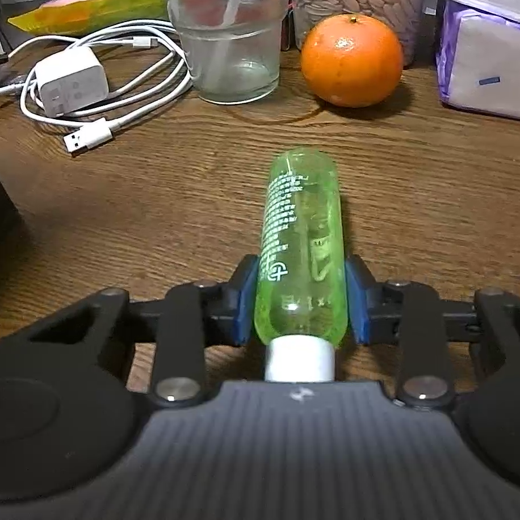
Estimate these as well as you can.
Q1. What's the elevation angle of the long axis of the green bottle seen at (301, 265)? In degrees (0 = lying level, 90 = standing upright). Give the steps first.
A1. Ends: upper (306, 148); lower (296, 382)
Axis, lower to upper (right, down, forward): [0.10, -0.82, 0.56]
Up: [-0.10, -0.59, -0.80]
Result: 2 deg.

